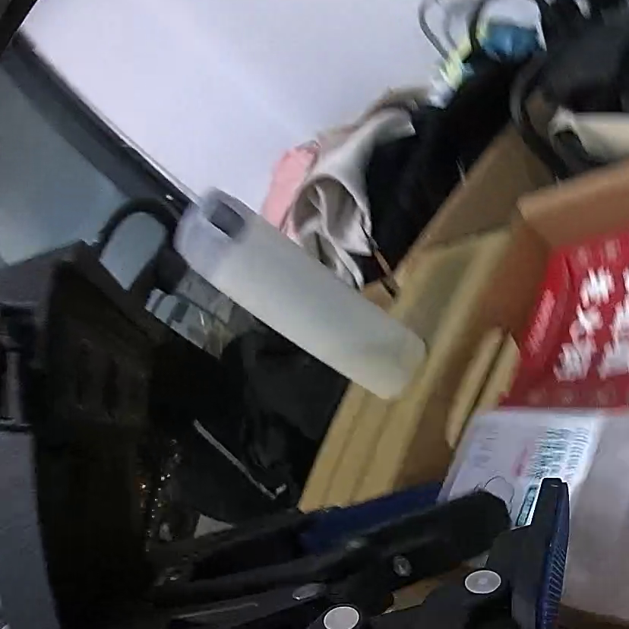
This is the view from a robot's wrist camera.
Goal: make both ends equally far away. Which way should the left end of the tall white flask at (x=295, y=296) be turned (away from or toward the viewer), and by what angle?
Turn it 11 degrees away from the viewer.
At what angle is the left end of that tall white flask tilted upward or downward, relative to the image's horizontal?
37 degrees up.
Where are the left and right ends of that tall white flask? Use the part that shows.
(x=187, y=209) and (x=411, y=379)
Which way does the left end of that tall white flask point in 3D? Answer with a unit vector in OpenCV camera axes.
(-0.80, -0.55, -0.23)
